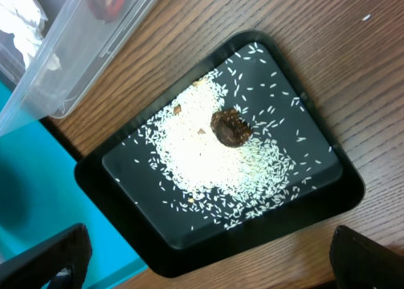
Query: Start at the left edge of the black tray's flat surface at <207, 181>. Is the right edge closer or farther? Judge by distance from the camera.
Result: Closer
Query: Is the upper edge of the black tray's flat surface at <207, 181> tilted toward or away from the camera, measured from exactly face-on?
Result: Toward
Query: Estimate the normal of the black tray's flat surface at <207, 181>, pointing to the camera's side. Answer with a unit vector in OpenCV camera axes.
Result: (-0.28, 0.37, -0.89)
